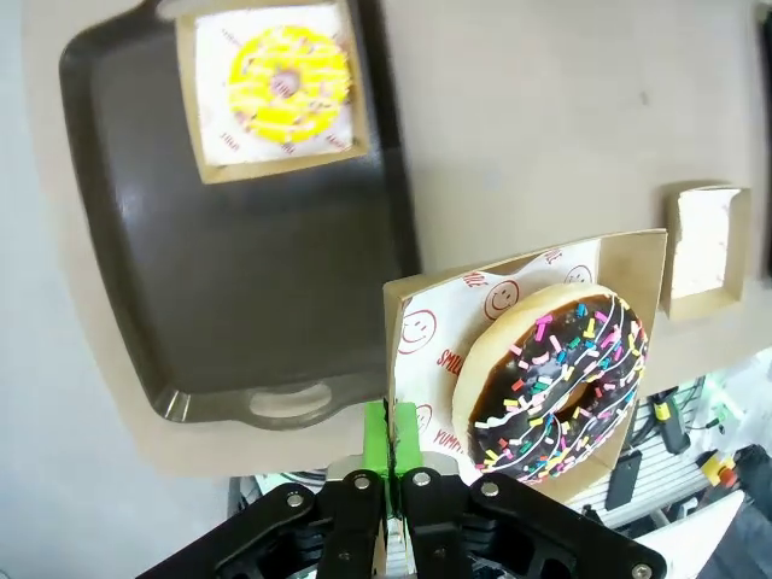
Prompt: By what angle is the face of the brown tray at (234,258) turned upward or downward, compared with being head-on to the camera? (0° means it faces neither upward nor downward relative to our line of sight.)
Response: 16 deg downward

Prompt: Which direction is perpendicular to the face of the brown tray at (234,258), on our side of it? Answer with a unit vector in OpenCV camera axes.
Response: [0.08, 0.34, -0.94]

